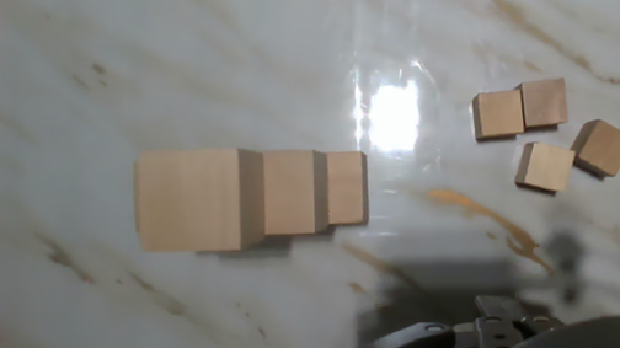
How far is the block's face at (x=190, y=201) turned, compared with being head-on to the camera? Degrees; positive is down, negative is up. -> 0
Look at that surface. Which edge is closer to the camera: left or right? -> the right edge
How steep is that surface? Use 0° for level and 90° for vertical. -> 2°
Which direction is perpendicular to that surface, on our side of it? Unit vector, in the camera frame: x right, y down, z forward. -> [-0.15, -0.04, -0.99]
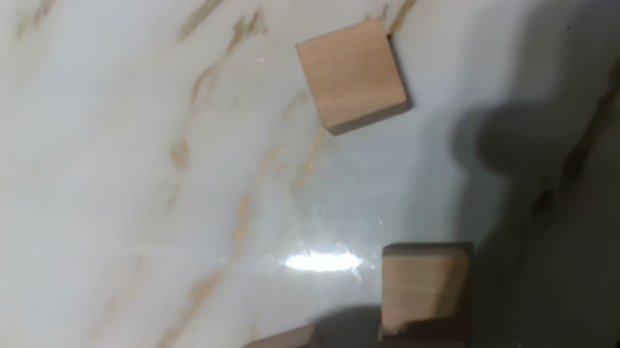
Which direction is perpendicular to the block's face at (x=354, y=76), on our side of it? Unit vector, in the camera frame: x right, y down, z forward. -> [-0.15, -0.01, -0.99]
